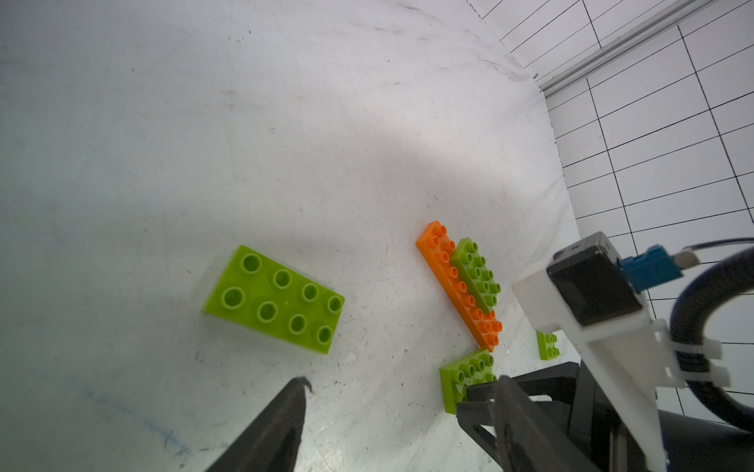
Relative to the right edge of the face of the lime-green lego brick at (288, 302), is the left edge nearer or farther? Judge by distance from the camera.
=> nearer
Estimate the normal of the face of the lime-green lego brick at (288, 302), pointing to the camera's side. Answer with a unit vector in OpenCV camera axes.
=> (0.66, -0.26, -0.71)
